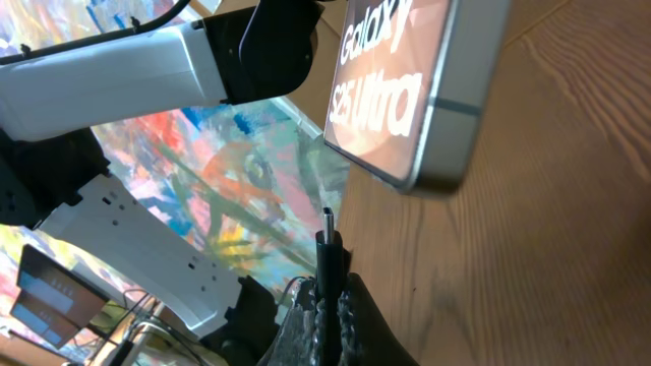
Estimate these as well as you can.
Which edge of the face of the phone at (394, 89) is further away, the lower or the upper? Upper
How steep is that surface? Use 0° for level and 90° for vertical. 32°
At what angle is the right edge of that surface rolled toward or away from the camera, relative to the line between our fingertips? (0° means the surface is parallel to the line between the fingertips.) Toward by 75°
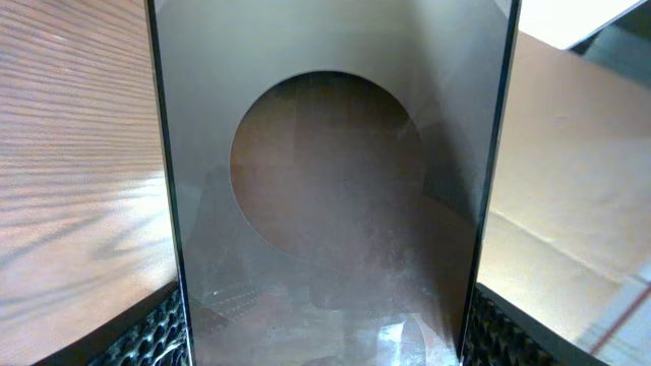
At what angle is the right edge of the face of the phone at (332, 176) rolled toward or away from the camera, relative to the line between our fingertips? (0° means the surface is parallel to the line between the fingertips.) 0°
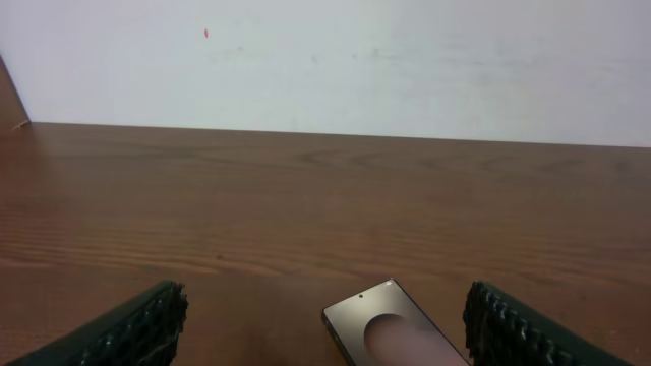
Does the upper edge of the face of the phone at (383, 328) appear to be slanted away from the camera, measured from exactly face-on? Yes
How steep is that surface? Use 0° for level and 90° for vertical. 3°
